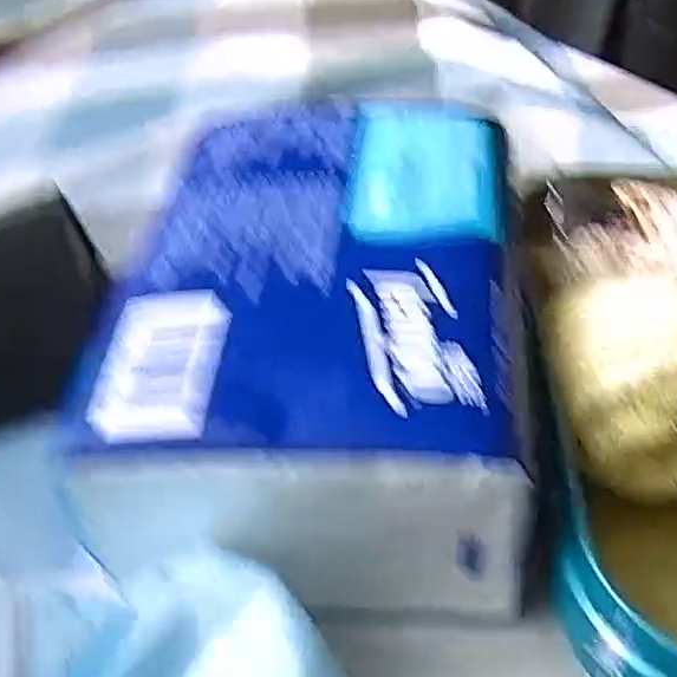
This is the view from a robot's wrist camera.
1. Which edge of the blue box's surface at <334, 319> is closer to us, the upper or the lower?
Lower
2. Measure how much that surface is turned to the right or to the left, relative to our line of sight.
Left by 7°
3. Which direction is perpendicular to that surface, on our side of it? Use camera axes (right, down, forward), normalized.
x=-0.07, y=-0.75, z=-0.65
